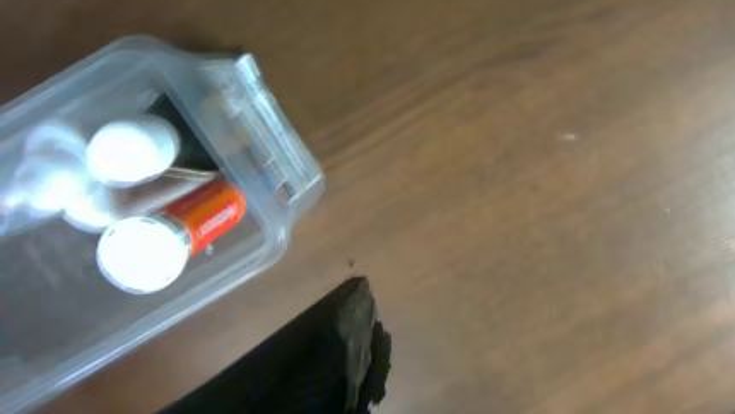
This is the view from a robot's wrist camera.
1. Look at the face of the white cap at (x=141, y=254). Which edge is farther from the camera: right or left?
left
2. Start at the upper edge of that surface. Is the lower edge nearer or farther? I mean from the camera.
farther
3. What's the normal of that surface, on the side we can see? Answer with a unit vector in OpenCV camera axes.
[-0.24, 0.33, -0.91]
